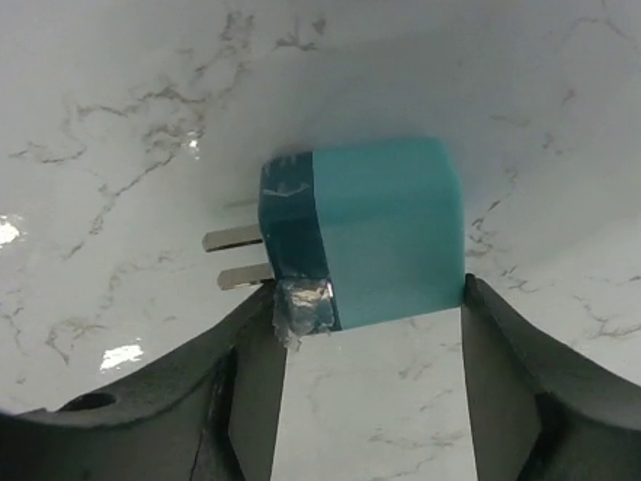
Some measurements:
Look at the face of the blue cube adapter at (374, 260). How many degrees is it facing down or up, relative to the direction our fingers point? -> Up by 18 deg.
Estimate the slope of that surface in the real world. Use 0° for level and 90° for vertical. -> 5 deg.
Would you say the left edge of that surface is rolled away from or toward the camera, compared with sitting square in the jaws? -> Toward.
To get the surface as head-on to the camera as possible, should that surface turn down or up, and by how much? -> Turn it up by 36 deg.
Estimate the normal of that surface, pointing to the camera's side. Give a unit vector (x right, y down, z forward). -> (0.06, 0.55, -0.83)
